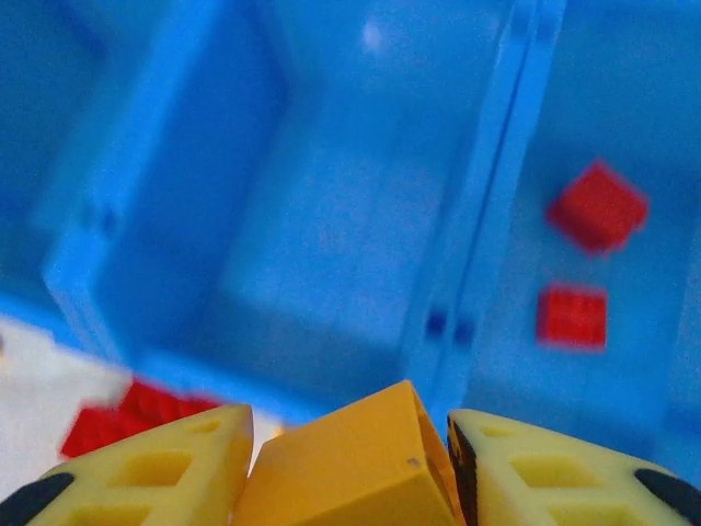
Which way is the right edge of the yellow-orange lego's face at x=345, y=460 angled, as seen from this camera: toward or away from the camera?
Toward the camera.
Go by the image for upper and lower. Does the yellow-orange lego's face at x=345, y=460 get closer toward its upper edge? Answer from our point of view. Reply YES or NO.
NO
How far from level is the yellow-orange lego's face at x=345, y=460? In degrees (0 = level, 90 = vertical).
65°.
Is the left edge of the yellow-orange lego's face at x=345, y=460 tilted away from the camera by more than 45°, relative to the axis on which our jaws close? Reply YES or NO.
NO
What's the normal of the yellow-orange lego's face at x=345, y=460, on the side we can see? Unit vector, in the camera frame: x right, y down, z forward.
[-0.38, -0.90, -0.20]
